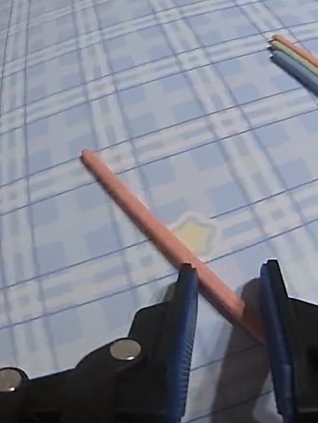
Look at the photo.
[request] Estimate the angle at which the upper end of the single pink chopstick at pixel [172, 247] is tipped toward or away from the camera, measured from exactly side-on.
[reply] away by 27 degrees
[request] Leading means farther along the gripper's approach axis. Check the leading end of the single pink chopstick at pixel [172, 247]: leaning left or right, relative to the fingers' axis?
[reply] left
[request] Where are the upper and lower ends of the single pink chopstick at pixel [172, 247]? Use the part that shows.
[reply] [81, 151] and [267, 337]
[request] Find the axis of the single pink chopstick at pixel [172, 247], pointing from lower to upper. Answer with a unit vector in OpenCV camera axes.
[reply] [-0.62, -0.61, 0.49]
